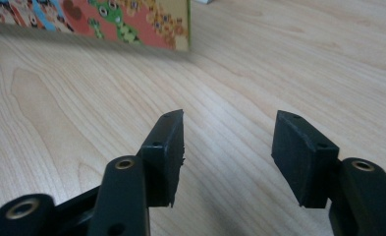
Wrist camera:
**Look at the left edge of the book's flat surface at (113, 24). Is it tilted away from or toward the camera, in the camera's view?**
away

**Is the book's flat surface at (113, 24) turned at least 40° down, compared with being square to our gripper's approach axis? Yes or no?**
no

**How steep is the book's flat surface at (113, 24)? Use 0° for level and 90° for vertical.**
76°

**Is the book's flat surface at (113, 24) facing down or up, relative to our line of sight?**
down

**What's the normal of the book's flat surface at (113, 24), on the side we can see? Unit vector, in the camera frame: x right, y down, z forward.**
(-0.26, 0.61, -0.75)

